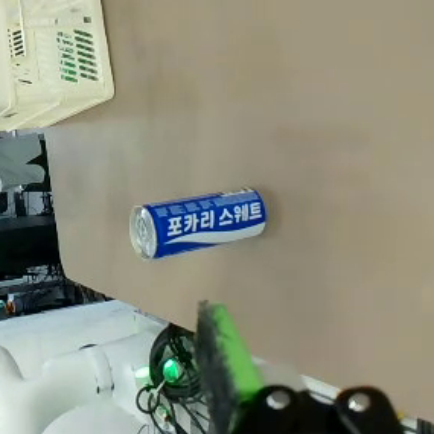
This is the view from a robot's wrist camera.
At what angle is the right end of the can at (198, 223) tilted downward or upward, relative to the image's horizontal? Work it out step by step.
Ends: right (266, 210); left (130, 236)
Result: up by 11°
